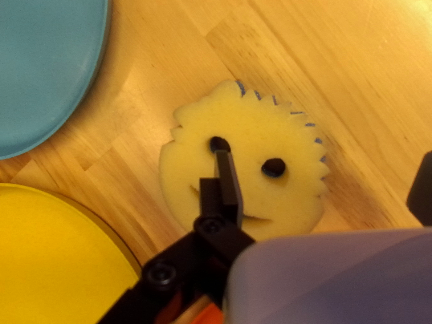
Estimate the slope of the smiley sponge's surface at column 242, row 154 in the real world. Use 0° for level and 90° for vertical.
1 degree
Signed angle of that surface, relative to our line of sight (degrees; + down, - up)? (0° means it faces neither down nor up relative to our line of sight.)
10
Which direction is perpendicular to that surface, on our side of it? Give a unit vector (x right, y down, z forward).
x=-0.19, y=0.19, z=-0.96
